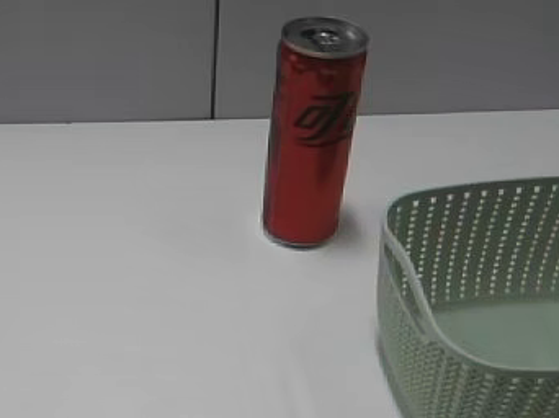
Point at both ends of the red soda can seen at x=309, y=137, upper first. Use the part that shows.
x=323, y=17 and x=296, y=247
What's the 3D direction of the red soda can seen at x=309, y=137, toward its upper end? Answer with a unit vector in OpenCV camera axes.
(0.08, -0.88, -0.47)
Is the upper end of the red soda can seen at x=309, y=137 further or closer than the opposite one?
closer
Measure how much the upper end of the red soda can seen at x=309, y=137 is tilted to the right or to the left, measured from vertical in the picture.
right by 7°
